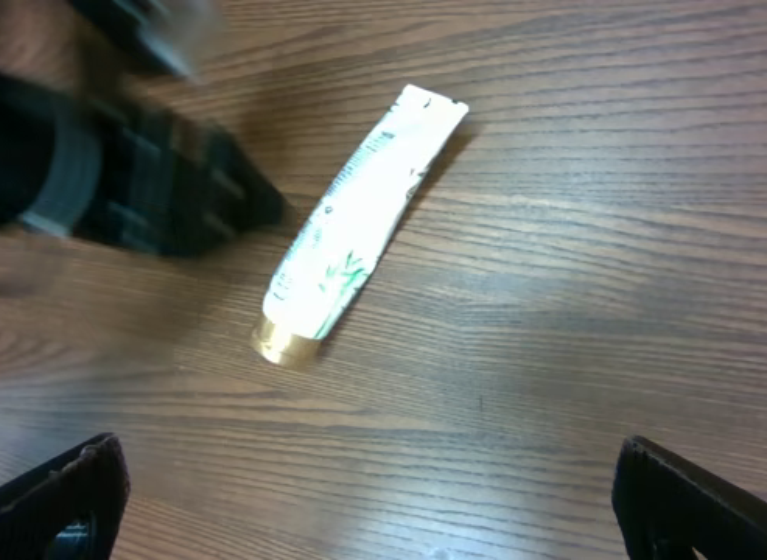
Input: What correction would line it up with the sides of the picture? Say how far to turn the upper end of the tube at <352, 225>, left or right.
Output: turn it left by 32°
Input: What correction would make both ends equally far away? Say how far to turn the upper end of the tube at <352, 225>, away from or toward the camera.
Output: turn it away from the camera by 3°
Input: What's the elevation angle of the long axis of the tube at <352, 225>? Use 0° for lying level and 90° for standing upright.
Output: 4°
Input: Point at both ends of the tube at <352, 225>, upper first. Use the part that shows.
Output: <438, 86> and <269, 360>
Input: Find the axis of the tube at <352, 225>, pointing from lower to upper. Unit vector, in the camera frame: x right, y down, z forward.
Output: (0.53, -0.84, -0.10)
